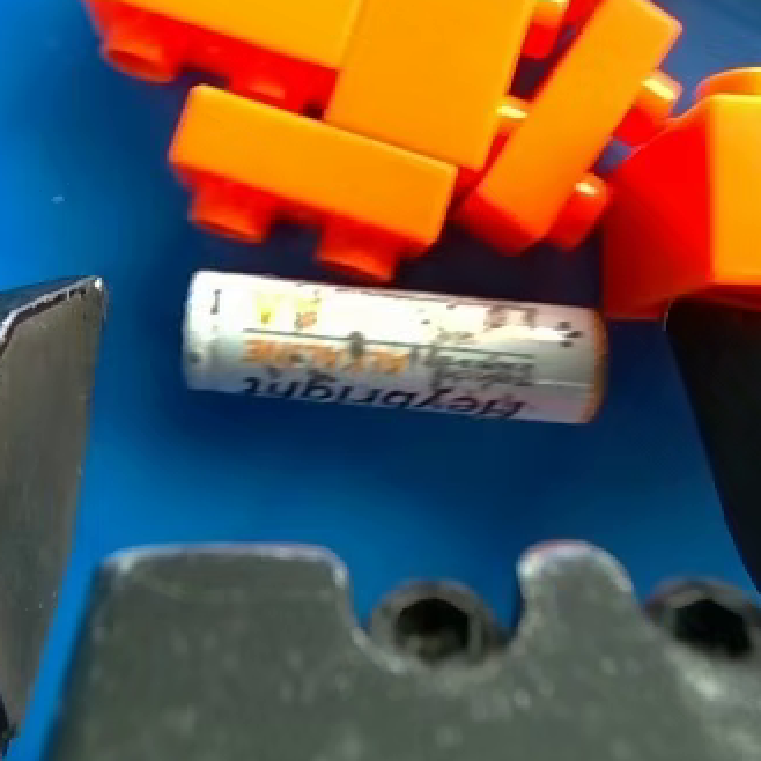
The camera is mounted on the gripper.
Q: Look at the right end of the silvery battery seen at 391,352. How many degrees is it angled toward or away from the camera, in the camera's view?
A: 10 deg away
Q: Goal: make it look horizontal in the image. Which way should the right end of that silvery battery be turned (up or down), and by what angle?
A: turn it 5 deg up
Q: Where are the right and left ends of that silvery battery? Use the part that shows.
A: 605,371 and 183,334
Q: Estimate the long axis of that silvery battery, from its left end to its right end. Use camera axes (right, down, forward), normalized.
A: x=0.98, y=0.08, z=0.16
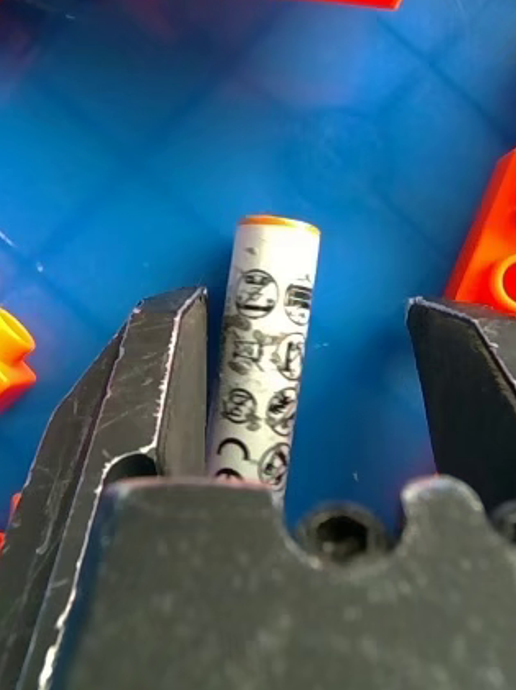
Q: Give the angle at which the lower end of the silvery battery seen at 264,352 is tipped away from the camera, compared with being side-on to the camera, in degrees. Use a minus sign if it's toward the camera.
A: 2
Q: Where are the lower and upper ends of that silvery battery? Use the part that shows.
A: 245,491 and 282,217
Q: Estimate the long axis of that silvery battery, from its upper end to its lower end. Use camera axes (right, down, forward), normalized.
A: x=-0.14, y=0.99, z=0.02
